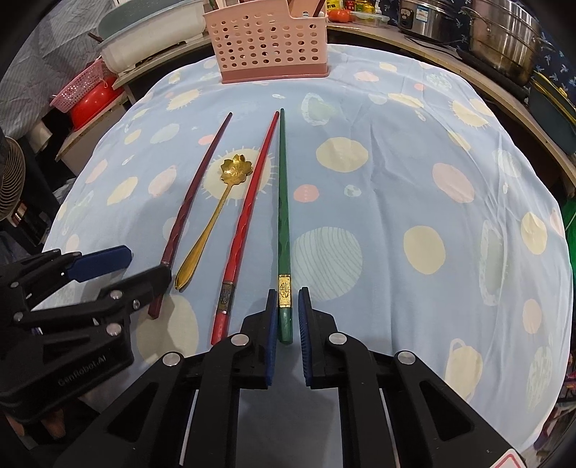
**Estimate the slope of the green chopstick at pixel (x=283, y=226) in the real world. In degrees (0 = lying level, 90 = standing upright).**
1 degree

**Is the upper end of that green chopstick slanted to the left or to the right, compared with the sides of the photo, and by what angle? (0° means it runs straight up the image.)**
left by 1 degree

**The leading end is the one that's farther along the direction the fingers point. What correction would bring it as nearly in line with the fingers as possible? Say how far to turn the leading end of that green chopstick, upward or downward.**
turn it down by 45 degrees

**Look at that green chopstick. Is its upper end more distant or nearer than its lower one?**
more distant

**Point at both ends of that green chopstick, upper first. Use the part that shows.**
(x=282, y=108) and (x=285, y=344)

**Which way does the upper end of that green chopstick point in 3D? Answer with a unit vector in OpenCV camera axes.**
x=-0.02, y=-0.85, z=0.53

